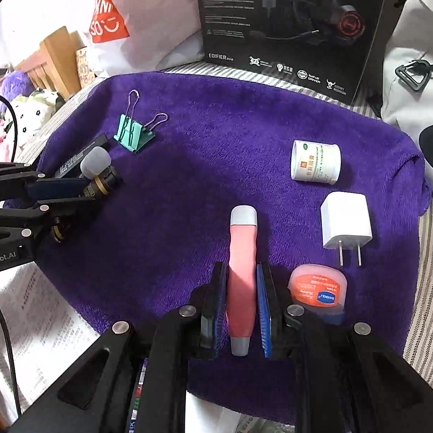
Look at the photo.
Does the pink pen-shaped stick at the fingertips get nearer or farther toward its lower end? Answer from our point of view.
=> Nearer
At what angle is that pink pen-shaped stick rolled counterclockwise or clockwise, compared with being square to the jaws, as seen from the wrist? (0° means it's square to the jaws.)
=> CW by 3 degrees
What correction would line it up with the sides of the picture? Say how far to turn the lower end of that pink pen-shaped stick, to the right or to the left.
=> Turn it right by 3 degrees
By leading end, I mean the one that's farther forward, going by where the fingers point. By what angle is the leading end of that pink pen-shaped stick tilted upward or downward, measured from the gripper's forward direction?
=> Up by 50 degrees
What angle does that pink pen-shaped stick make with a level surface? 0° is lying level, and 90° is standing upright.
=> 1 degree
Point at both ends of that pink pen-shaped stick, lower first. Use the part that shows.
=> x=238, y=355 and x=244, y=205
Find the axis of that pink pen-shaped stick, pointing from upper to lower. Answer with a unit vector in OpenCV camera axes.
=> [-0.09, 0.91, -0.41]
